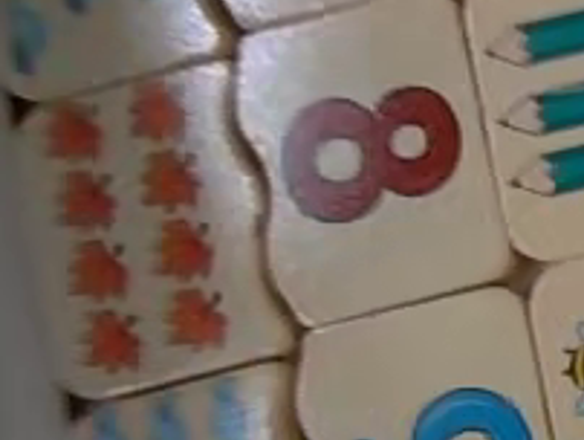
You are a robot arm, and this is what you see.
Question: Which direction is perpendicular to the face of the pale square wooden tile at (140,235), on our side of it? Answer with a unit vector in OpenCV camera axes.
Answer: [-0.56, -0.14, -0.82]

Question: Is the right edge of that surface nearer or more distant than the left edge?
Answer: Nearer.

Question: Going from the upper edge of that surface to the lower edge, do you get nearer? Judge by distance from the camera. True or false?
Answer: True.

